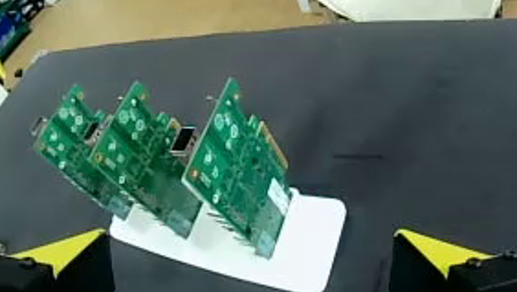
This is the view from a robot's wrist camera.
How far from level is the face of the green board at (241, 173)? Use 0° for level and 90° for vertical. 90 degrees
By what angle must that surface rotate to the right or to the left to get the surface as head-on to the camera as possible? turn it 59 degrees to the left
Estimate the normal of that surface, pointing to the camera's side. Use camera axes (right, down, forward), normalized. x=0.87, y=0.07, z=-0.48
